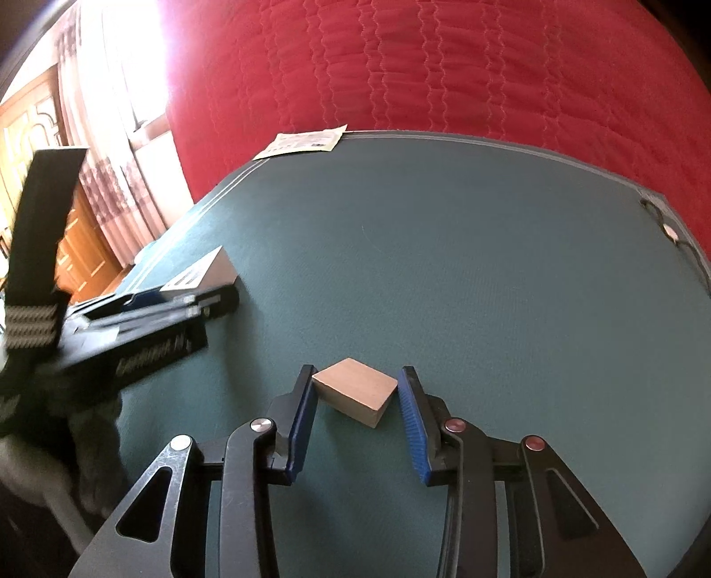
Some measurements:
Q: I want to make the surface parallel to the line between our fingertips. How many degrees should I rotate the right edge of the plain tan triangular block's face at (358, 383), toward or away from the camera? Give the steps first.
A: Normal (right, down, forward): [0.17, -0.87, -0.45]
Line between the fingertips: [1.00, 0.00, 0.00]
Result: turn it 10 degrees toward the camera
